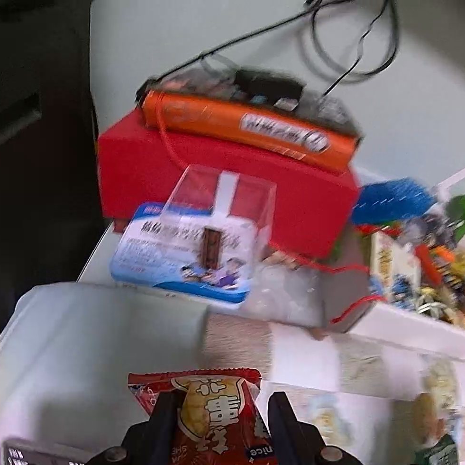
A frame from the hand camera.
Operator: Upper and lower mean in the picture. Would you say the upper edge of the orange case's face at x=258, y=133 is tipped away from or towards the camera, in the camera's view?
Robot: Towards
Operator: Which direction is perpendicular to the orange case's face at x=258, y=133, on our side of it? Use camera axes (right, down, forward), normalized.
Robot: [-0.15, 0.61, -0.78]
